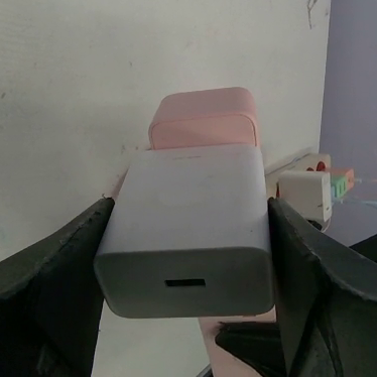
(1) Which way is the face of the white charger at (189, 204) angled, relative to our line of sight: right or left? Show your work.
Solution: Normal (right, down, forward): (-0.13, -0.79, -0.59)
Result: Left
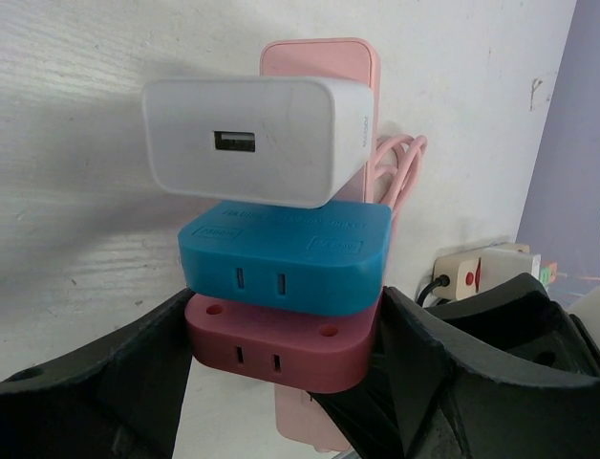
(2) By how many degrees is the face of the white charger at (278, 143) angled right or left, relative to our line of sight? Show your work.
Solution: Normal (right, down, forward): (-0.22, 0.38, -0.90)
Result: Left by 16 degrees
